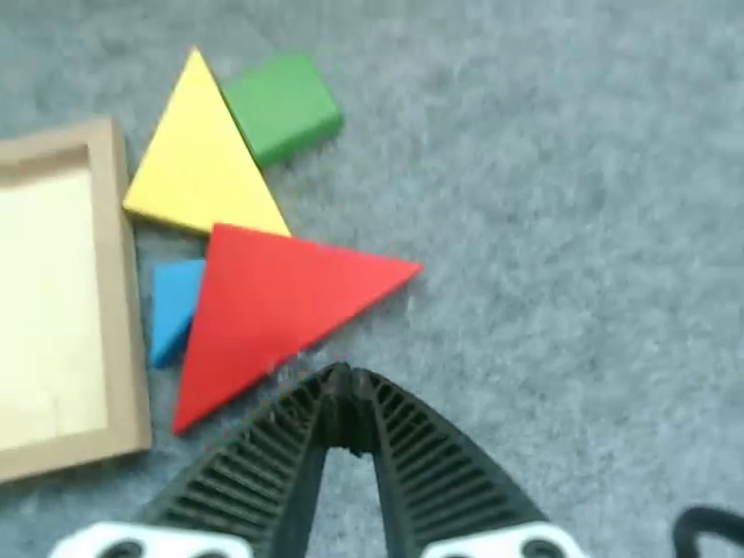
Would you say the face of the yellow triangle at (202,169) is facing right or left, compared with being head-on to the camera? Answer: Left
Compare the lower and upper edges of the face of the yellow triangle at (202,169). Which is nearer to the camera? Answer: Lower
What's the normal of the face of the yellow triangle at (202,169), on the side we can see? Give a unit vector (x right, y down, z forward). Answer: [-0.10, -0.29, -0.95]
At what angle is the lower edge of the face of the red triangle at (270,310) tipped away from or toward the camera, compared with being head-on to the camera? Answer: 0 deg
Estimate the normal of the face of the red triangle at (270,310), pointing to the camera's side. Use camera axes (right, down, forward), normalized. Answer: [0.02, -0.05, -1.00]
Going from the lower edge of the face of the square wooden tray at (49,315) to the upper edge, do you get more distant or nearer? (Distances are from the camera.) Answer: More distant
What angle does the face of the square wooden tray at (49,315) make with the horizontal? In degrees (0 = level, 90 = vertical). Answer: 0 deg
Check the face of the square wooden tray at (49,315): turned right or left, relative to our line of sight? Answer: Left
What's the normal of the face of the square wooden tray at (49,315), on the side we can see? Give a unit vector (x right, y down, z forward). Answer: [-0.10, -0.29, -0.95]
